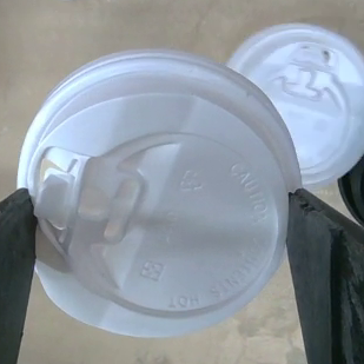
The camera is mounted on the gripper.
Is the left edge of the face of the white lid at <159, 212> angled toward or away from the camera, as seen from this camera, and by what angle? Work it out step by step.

Normal (right, down, forward): x=0.07, y=0.41, z=-0.91
Result: 2 deg toward the camera

